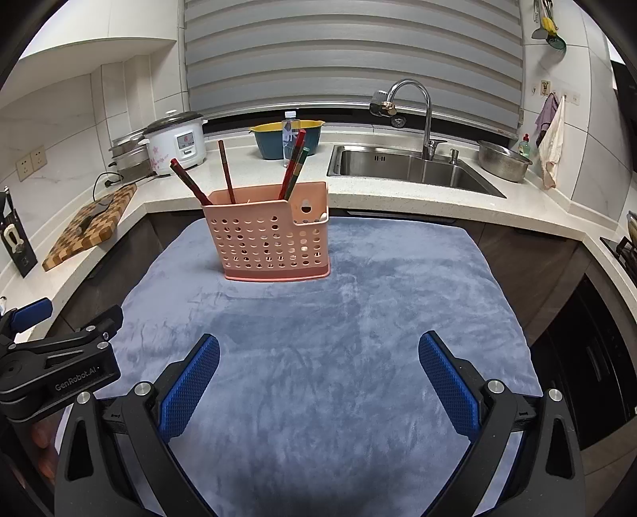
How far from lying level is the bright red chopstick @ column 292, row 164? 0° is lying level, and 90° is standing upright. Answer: 67°
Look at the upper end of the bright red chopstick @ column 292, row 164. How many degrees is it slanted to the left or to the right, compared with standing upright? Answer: to the right by 22°
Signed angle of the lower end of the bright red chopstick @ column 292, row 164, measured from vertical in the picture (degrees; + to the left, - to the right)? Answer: 19
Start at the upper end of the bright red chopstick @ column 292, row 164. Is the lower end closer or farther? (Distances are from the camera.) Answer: farther
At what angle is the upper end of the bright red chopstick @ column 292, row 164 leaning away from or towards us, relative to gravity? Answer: towards us by 6°
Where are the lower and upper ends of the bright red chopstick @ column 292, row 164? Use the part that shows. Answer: column 280, row 199 and column 304, row 129
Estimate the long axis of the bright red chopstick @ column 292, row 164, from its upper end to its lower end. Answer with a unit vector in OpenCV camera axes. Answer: [-0.34, 0.71, 0.62]
